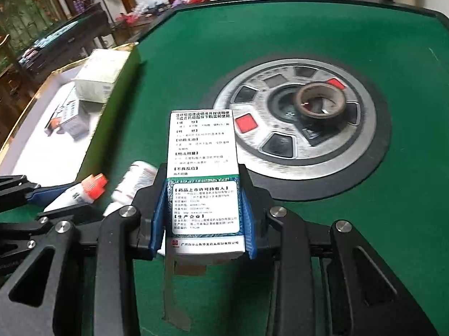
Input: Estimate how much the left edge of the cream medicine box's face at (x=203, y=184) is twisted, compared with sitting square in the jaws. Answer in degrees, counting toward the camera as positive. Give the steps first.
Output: Normal (right, down, forward): [-0.01, -0.34, -0.94]
Line between the fingertips: [0.99, -0.01, 0.10]
Result: -6
